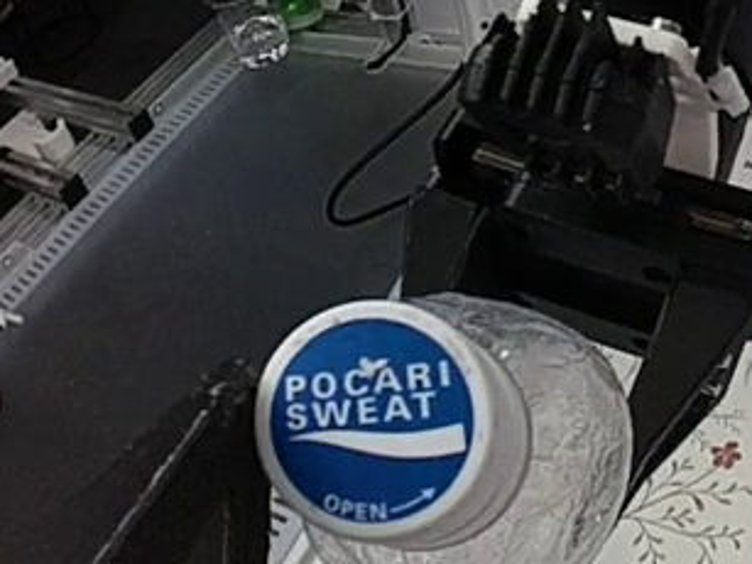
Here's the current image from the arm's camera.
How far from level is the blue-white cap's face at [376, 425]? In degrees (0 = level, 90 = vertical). 32°
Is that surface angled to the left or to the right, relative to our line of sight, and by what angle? 20° to the left
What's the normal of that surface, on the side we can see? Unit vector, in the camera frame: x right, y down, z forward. x=-0.34, y=-0.12, z=-0.93
